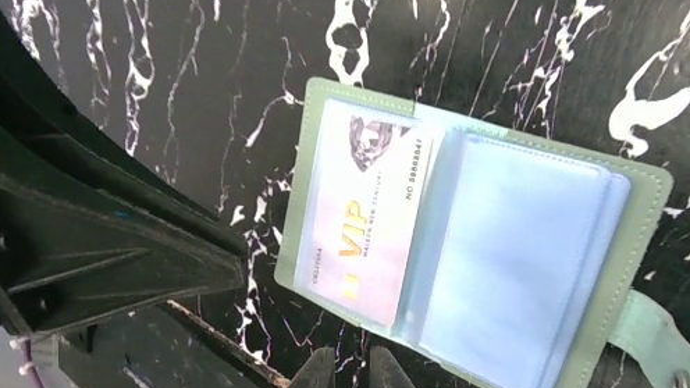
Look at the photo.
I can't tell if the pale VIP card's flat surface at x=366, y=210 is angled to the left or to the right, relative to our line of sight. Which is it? left
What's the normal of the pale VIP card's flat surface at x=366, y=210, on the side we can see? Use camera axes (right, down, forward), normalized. [-0.62, 0.04, -0.78]
